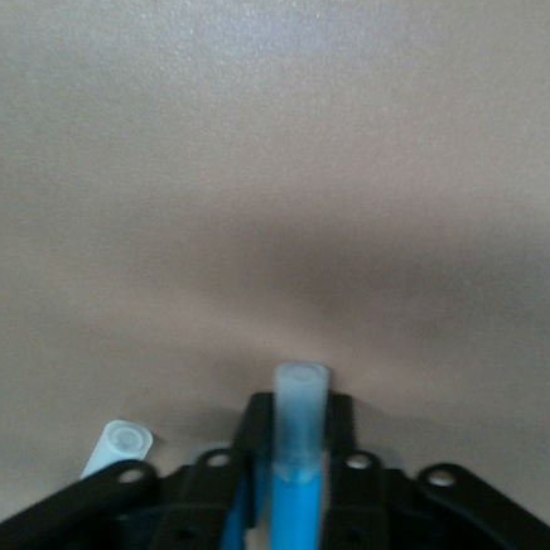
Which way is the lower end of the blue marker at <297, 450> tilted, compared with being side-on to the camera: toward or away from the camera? away
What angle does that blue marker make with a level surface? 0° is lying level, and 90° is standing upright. 10 deg
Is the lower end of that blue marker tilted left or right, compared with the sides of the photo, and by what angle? 2 deg left
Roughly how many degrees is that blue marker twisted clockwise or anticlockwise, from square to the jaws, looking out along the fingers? 3 deg clockwise
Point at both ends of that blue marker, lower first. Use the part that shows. <293, 549> and <300, 363>
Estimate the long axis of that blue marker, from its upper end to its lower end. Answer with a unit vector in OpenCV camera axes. x=-0.03, y=0.99, z=0.10
